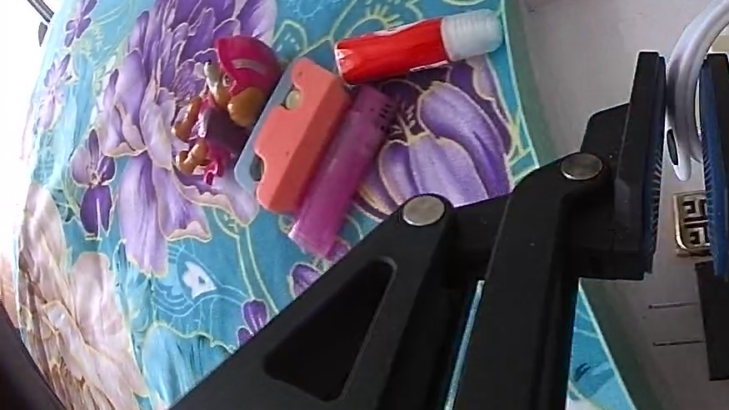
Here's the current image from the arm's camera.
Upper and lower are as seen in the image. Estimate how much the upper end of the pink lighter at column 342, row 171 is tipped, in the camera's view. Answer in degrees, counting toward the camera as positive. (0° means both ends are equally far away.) 3
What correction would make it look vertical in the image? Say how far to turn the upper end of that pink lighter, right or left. Turn it 25 degrees left
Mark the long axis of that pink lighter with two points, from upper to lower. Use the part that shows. column 383, row 92 and column 306, row 252
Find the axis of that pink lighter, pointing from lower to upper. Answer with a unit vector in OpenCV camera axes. x=0.46, y=-0.89, z=-0.09
